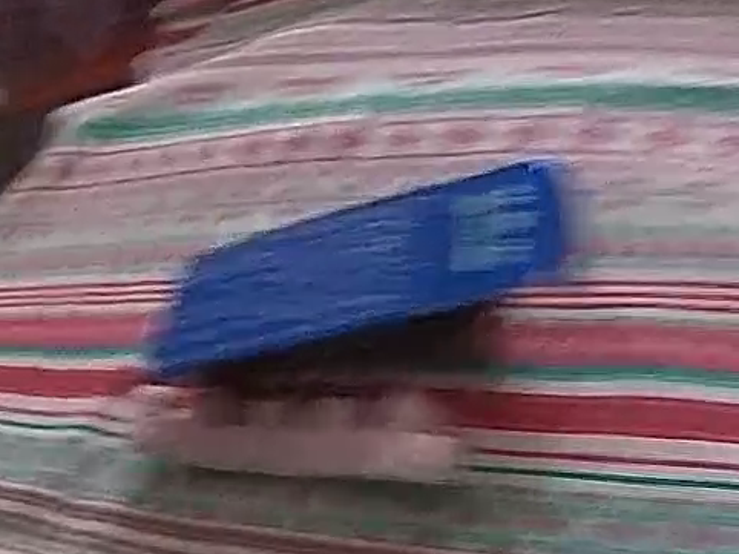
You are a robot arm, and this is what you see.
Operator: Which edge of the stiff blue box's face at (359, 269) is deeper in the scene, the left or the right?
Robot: left
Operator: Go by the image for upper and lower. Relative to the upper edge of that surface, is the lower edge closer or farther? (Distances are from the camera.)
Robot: closer
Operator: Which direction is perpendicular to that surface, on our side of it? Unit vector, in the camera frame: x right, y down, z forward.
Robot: [-0.40, -0.63, -0.67]
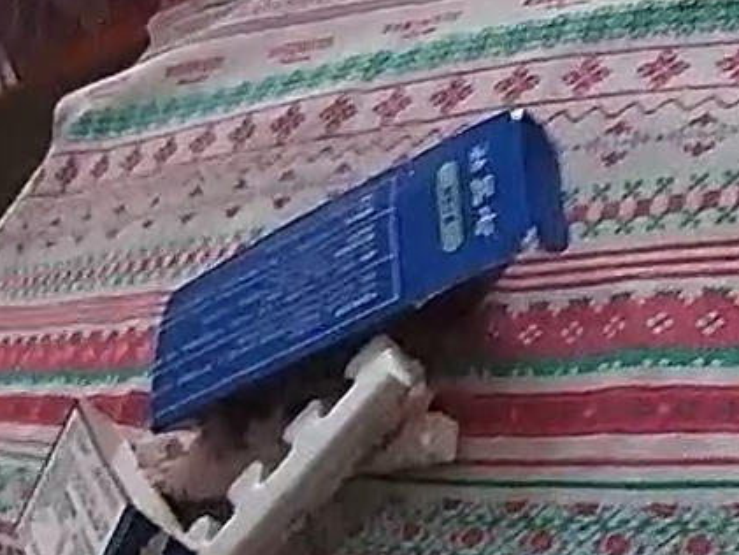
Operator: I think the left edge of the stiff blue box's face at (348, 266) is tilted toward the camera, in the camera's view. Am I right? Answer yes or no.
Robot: no
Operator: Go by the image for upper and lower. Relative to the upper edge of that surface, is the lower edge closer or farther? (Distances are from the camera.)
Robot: closer
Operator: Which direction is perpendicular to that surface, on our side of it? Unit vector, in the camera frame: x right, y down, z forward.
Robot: [-0.57, -0.49, -0.66]
